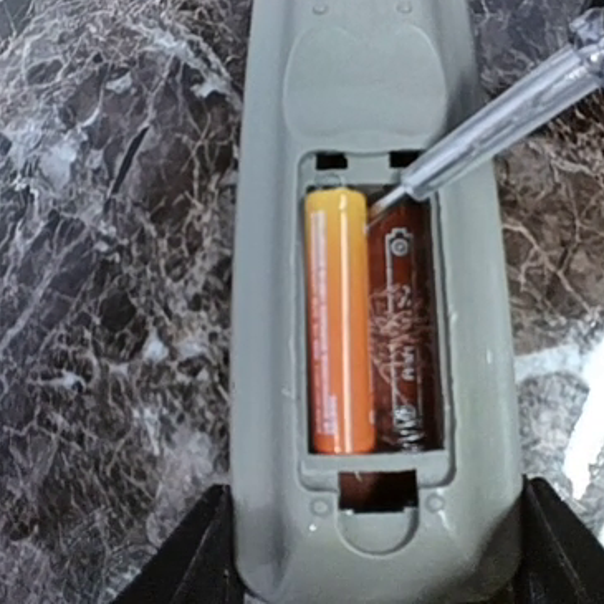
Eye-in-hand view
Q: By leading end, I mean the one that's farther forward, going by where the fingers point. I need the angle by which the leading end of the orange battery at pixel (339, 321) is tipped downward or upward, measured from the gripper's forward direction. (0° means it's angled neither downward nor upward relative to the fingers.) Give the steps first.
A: Ends: upper (334, 189); lower (344, 453)
Axis, lower to upper (right, down, forward): [-0.02, -0.99, 0.14]
Fingers: [0.11, -0.55, 0.83]
Result: 49° up
